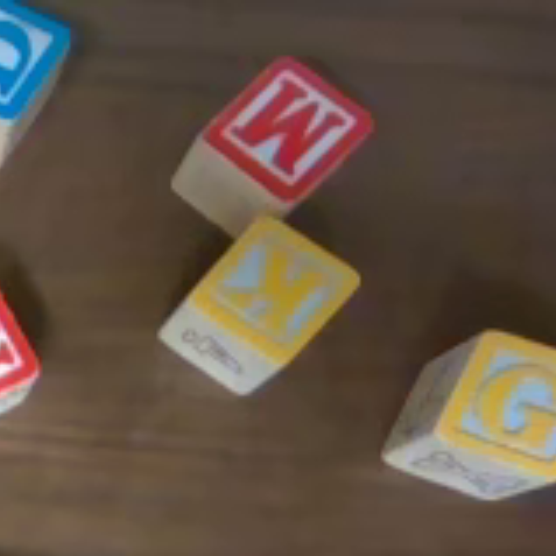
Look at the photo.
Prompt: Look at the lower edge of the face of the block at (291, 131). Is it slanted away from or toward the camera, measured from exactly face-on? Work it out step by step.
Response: Normal (right, down, forward): [0.30, -0.32, -0.90]
Result: toward the camera

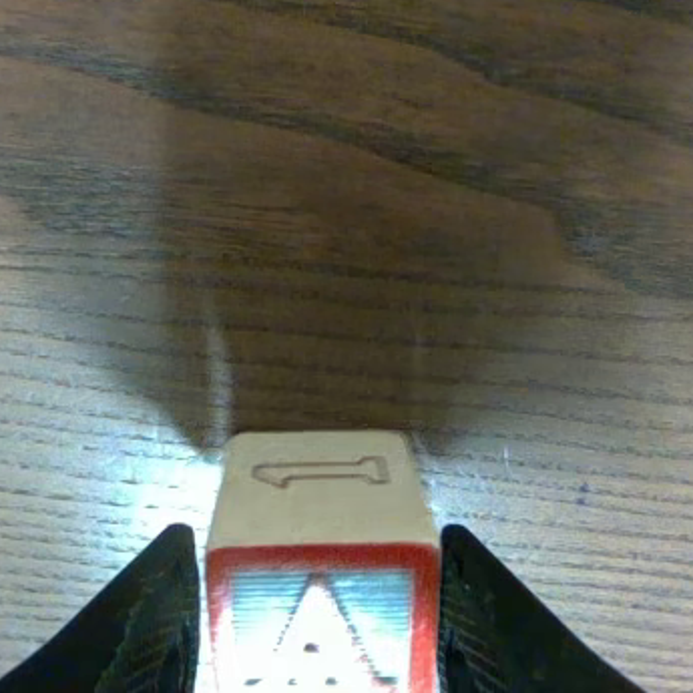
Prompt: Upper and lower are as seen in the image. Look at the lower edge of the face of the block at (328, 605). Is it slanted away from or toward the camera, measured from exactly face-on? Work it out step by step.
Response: Normal (right, down, forward): [0.06, 0.26, -0.96]
Result: away from the camera

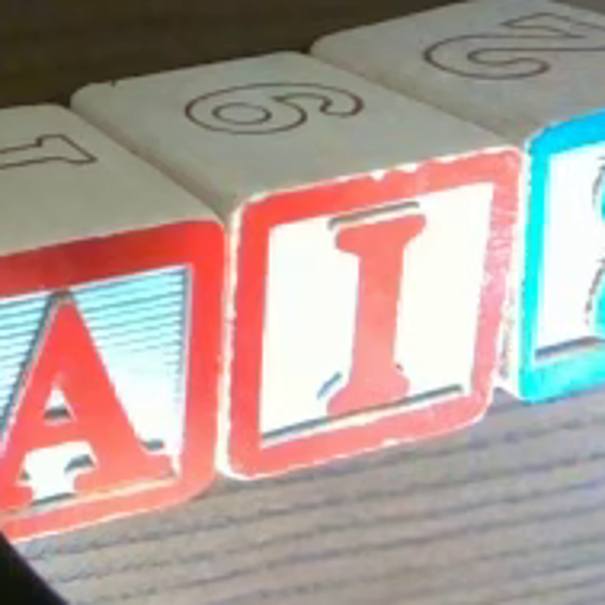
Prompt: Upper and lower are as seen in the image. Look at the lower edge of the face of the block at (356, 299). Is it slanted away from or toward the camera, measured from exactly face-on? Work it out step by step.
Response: Normal (right, down, forward): [0.59, 0.44, -0.67]
Result: away from the camera

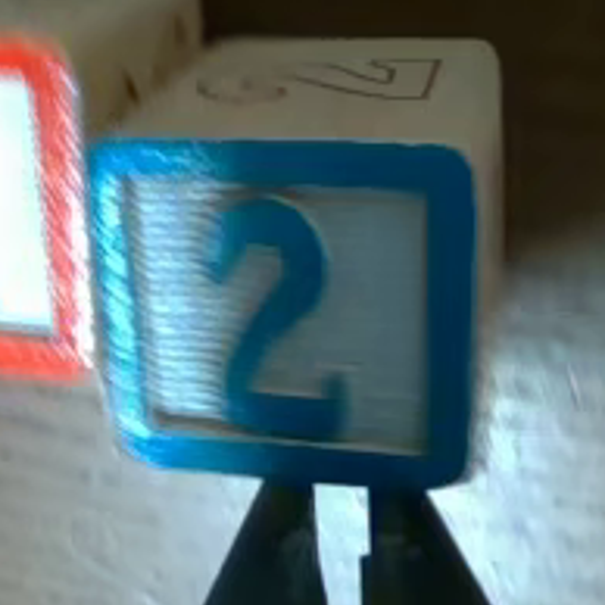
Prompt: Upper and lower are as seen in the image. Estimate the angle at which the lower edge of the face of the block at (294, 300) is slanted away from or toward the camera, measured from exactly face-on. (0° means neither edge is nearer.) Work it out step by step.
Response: Normal (right, down, forward): [-0.21, 0.44, -0.87]
Result: 27° away from the camera

